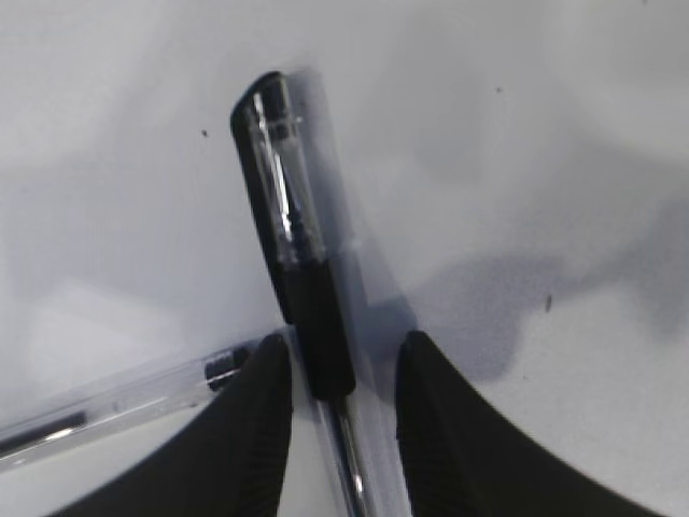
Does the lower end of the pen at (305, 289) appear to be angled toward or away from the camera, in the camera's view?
Away
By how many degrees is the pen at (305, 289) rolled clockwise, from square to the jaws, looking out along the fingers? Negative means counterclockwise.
-13
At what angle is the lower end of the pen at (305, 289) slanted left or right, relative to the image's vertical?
Right by 14 degrees
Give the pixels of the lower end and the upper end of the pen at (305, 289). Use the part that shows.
(363, 516) and (250, 77)
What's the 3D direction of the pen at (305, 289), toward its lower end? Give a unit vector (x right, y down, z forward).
x=0.22, y=0.93, z=0.30
